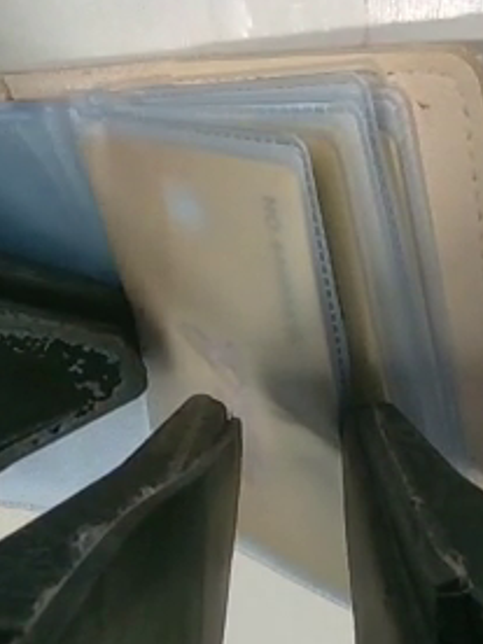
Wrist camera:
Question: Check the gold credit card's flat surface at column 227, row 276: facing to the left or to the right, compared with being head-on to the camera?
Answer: Left.

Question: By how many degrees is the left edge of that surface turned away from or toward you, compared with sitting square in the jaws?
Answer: 36° away.

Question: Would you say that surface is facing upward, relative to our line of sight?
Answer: No.

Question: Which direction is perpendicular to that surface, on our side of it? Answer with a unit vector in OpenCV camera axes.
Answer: (-0.64, 0.43, -0.64)

